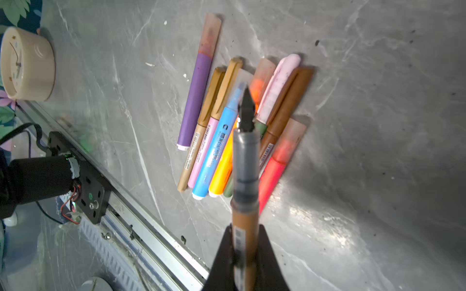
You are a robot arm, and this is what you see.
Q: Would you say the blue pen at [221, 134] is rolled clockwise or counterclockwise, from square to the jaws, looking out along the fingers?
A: CW.
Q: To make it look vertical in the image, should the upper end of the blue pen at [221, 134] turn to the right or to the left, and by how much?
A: Turn it left by 21°.
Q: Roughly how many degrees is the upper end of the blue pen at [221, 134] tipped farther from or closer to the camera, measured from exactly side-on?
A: Closer by 14°.
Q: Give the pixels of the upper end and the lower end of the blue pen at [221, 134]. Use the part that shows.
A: [246, 71] and [196, 199]
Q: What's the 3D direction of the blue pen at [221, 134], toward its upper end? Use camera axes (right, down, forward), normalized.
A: (0.39, -0.89, -0.23)
